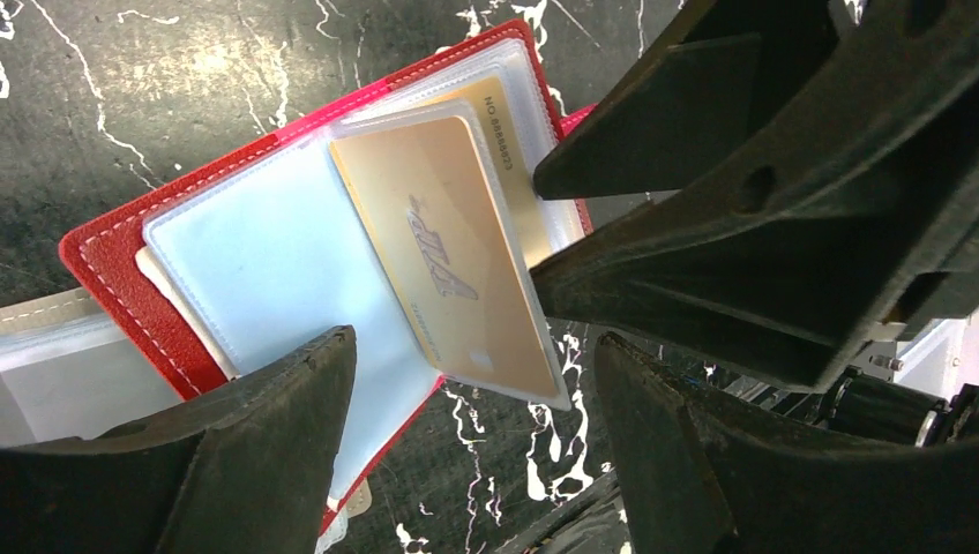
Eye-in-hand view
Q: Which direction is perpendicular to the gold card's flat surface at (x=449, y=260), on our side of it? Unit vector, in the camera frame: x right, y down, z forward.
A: x=-0.59, y=0.50, z=-0.64
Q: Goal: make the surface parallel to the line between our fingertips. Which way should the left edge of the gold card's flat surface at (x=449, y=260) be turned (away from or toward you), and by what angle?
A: Turn it 37° toward me
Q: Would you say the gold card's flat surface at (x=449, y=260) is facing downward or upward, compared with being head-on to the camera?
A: Downward
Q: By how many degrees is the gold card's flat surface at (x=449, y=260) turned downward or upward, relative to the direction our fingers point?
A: 11° upward
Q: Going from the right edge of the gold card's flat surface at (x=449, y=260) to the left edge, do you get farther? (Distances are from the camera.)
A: Yes
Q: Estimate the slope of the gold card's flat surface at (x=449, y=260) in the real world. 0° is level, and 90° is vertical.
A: 72°
